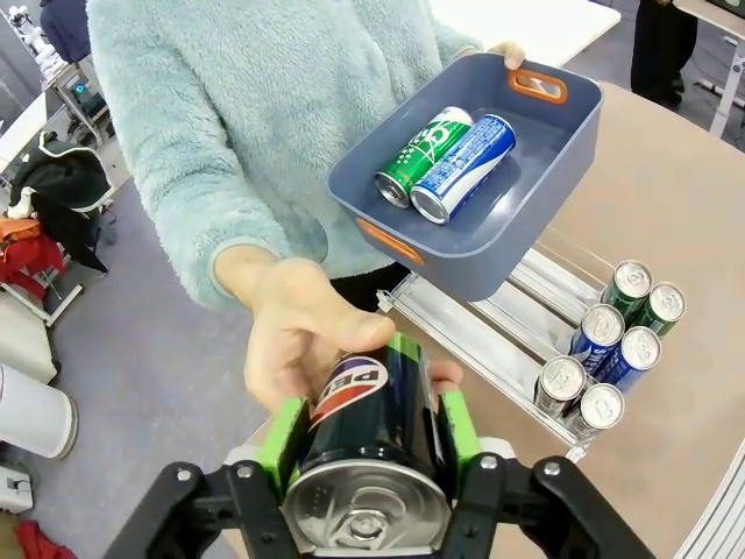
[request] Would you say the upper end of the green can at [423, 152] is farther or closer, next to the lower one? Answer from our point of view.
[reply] Farther
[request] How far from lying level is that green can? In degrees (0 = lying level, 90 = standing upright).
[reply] 4°
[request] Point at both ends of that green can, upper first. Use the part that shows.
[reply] [464, 110] and [382, 195]
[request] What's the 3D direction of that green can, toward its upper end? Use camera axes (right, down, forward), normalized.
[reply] [0.65, -0.74, 0.16]
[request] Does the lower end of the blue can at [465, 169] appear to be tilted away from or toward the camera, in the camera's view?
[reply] Toward the camera
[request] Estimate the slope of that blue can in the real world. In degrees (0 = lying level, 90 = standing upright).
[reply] 3°
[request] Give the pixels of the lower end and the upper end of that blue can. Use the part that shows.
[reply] [422, 214] and [508, 123]
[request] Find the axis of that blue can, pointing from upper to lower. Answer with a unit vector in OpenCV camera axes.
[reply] [-0.67, 0.72, -0.17]
